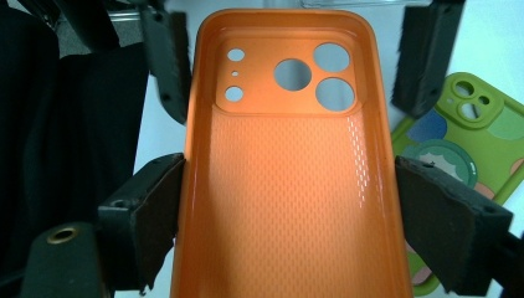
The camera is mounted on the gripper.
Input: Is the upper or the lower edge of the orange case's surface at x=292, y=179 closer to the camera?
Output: Lower.
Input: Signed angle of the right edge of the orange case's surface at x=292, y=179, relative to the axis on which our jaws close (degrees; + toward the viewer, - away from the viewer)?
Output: 1
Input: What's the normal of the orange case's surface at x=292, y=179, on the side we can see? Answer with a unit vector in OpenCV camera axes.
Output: x=0.00, y=-0.35, z=-0.94
